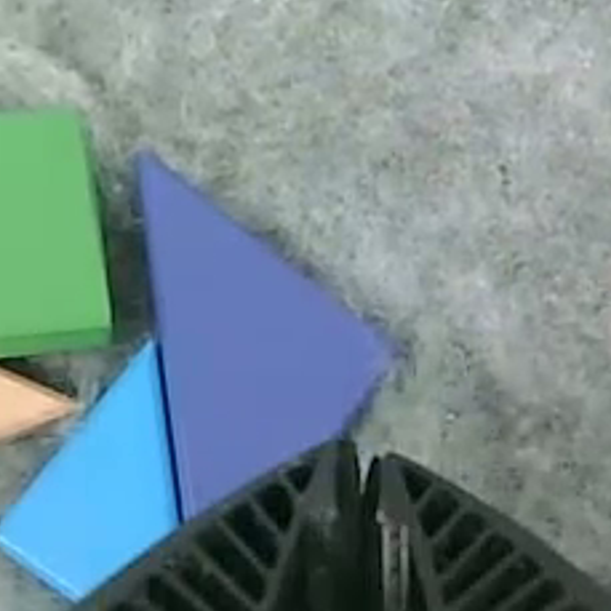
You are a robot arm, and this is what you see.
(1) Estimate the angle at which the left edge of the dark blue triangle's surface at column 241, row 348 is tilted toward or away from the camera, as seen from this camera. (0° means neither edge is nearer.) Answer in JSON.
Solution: {"direction": "toward", "degrees": 2}
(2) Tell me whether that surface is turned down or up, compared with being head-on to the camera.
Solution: up
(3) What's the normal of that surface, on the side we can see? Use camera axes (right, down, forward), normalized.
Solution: [0.08, -0.25, -0.97]
